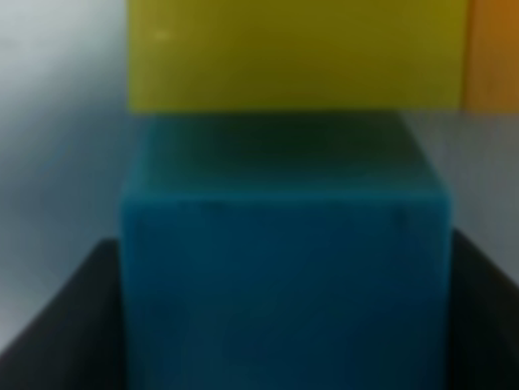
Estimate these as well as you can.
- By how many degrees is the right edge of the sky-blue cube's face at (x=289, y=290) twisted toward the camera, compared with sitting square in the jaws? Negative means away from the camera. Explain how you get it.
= Normal (right, down, forward): x=0.10, y=0.39, z=-0.92
Line between the fingertips: x=1.00, y=0.00, z=0.05
Result: -3
